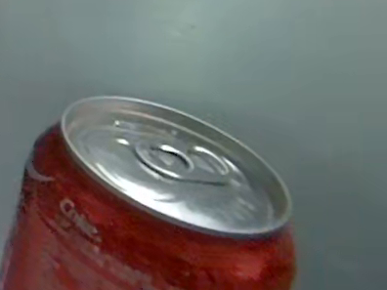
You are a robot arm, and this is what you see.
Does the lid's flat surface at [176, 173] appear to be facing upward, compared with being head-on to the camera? Yes
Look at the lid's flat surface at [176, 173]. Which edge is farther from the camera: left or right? Right
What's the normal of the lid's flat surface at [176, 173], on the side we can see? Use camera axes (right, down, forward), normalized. x=0.34, y=-0.75, z=-0.56
